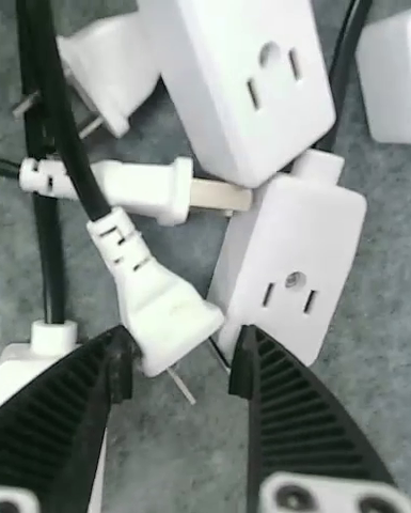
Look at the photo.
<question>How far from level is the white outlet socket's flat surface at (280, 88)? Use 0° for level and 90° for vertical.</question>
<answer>12°</answer>
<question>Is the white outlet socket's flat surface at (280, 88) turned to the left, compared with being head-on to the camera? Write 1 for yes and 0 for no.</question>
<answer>0</answer>
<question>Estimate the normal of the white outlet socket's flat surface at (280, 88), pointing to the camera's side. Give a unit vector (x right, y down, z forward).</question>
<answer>(0.47, 0.34, -0.81)</answer>
